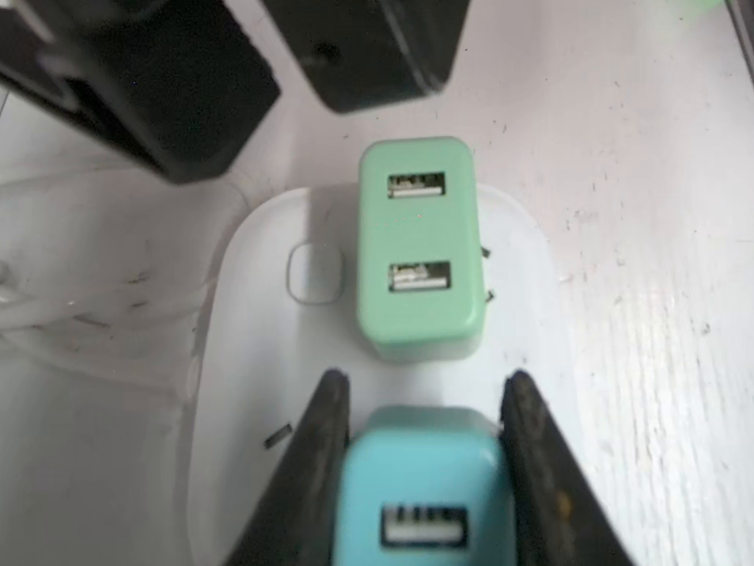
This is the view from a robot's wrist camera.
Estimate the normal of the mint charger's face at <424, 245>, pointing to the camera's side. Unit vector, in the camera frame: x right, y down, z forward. x=-0.10, y=-0.16, z=-0.98
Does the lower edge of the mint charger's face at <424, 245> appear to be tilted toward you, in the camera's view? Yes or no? Yes.
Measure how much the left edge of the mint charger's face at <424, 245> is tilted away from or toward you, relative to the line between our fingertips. Away from me by 2 degrees.
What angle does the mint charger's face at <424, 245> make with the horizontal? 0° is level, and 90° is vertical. 2 degrees.
